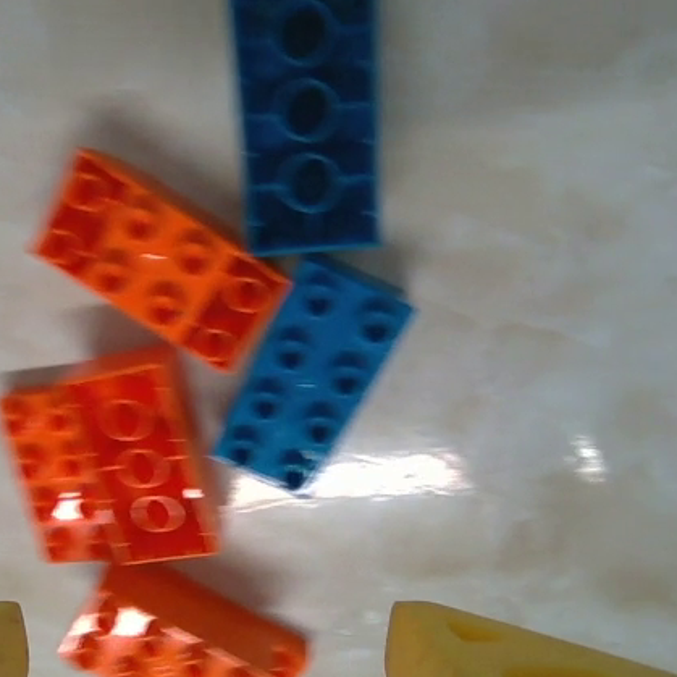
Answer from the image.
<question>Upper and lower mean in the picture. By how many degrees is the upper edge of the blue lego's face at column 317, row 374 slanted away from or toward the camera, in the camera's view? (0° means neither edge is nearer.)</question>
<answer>19° toward</answer>
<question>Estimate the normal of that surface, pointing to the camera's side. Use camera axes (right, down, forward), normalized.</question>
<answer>x=0.02, y=0.28, z=-0.96</answer>
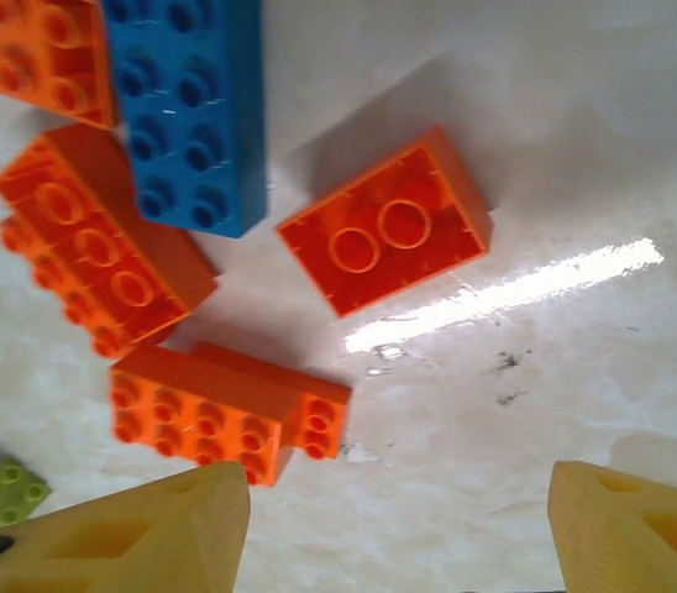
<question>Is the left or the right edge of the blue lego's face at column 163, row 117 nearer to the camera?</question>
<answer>right</answer>
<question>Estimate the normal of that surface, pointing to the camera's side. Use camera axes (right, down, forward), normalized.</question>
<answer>x=-0.29, y=0.51, z=-0.81</answer>
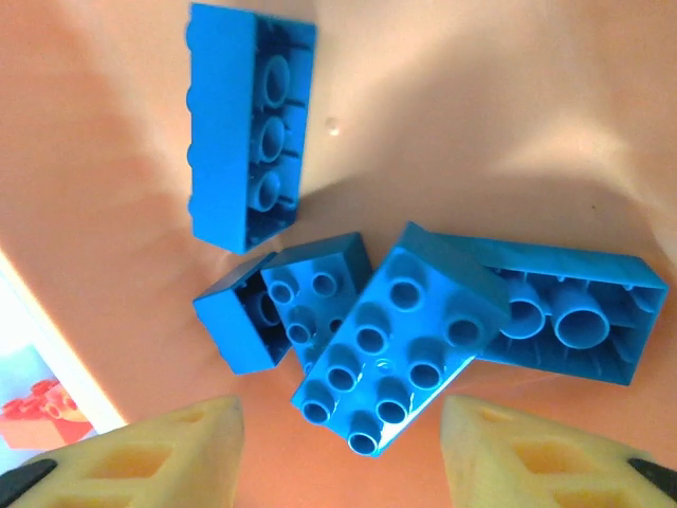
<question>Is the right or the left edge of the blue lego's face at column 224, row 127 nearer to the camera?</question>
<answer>right</answer>
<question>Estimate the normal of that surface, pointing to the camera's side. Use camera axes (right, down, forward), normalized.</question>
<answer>x=-0.31, y=0.36, z=-0.88</answer>
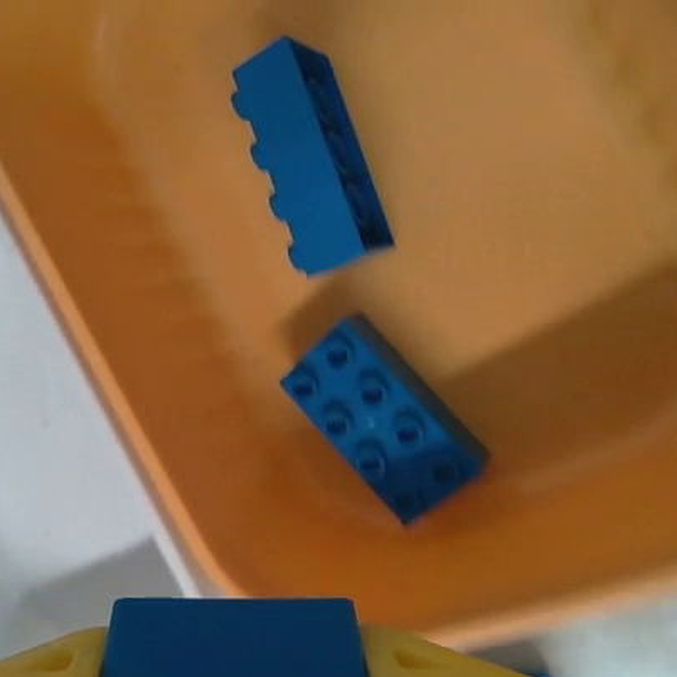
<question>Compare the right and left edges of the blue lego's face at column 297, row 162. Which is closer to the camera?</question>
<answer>right</answer>
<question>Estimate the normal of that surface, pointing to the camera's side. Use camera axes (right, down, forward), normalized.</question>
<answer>x=-0.34, y=0.11, z=-0.94</answer>
